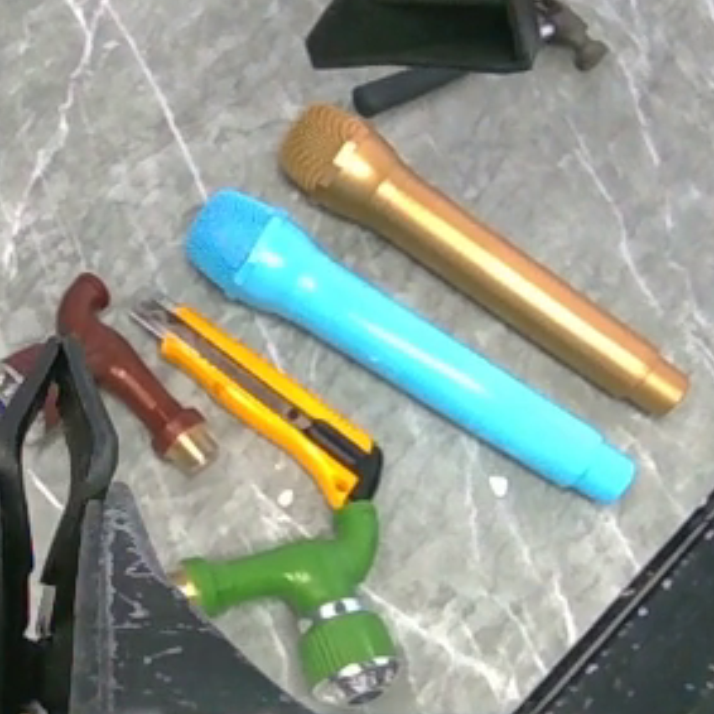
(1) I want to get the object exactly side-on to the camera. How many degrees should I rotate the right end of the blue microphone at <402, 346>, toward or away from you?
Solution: Turn it toward me by 11°.
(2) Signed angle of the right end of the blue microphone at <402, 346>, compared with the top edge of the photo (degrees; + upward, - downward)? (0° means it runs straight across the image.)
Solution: -32
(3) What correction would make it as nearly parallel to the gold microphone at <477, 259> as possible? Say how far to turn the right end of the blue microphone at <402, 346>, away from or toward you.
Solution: Turn it toward me by 4°.
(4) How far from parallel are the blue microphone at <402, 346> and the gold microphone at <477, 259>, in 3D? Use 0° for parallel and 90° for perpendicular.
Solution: 6°.
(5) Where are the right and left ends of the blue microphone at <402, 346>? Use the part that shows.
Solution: <626, 489> and <197, 216>
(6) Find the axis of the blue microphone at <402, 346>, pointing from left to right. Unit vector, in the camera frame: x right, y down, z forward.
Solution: [0.83, 0.54, 0.15]
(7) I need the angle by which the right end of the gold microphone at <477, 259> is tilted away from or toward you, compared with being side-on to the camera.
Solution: Away from me by 7°.
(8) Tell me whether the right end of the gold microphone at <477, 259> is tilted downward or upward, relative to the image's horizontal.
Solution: Downward.
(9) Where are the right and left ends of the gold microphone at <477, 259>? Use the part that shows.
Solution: <675, 405> and <294, 125>
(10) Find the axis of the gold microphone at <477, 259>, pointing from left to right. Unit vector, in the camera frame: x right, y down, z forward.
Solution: [0.79, 0.61, 0.09]
